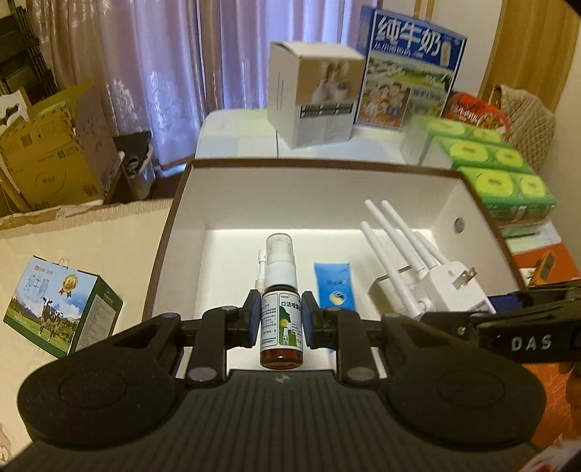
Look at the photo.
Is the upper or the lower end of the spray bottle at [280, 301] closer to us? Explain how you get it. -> Ends: upper [278, 233]; lower [281, 369]
Axis, lower to upper (right, down, forward): (-0.05, -0.60, 0.80)
Result: Lower
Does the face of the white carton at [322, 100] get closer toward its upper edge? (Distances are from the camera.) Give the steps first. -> Normal (right, down, forward): (0.37, 0.75, -0.55)
Result: Yes
